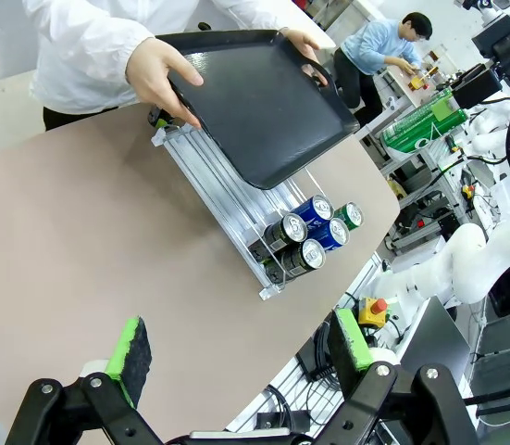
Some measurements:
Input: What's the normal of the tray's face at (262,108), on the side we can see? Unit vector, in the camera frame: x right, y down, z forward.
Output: (0.54, -0.37, -0.76)
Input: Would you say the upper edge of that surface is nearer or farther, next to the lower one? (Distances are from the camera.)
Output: Farther
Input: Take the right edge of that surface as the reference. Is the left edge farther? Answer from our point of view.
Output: No
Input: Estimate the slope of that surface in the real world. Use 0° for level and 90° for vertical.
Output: 1°
